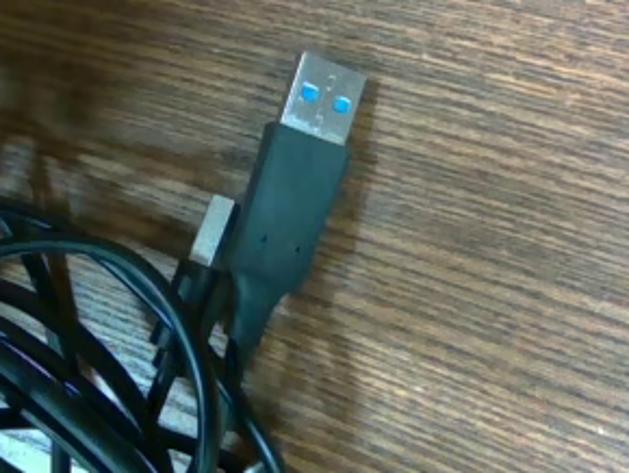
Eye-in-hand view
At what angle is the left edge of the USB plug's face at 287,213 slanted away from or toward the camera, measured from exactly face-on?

10 degrees toward

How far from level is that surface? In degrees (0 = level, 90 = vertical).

26 degrees

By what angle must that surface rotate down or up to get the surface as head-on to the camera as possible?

turn it 4 degrees up

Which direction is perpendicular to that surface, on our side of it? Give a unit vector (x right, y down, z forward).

(0.21, 0.09, -0.97)

